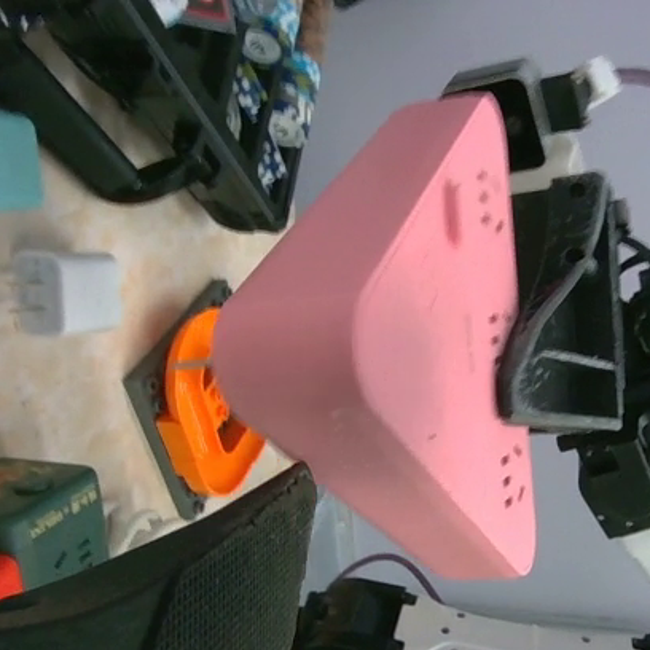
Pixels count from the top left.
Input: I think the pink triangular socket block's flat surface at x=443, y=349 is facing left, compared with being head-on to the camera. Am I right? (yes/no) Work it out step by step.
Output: Normal (right, down, forward): x=0.85, y=-0.07, z=-0.53
Result: No
